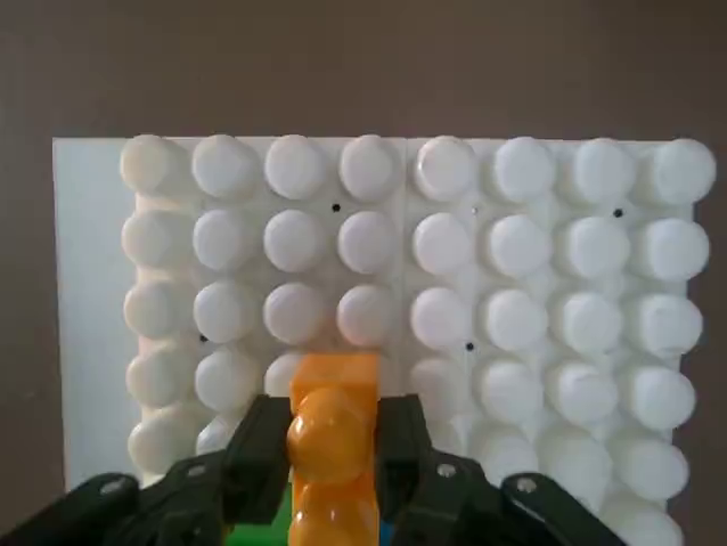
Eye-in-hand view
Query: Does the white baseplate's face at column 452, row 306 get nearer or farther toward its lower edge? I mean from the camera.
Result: farther
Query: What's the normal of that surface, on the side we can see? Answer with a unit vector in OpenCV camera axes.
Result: [-0.06, 0.08, -0.99]
